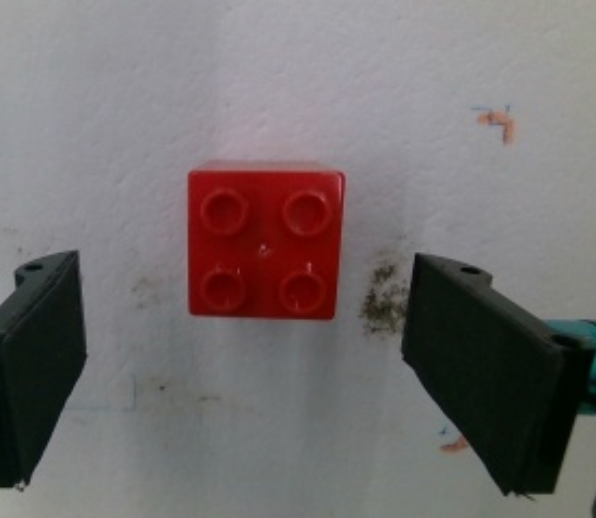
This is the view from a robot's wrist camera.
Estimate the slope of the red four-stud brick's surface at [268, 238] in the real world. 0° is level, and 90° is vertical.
3°
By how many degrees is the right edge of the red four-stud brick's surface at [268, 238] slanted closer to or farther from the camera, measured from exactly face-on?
3° farther
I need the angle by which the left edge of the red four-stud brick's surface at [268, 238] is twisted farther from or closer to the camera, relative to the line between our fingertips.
5° farther
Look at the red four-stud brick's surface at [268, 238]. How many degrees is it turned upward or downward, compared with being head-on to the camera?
15° down
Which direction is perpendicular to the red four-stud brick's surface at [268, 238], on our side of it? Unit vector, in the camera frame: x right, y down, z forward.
[0.12, 0.29, -0.95]
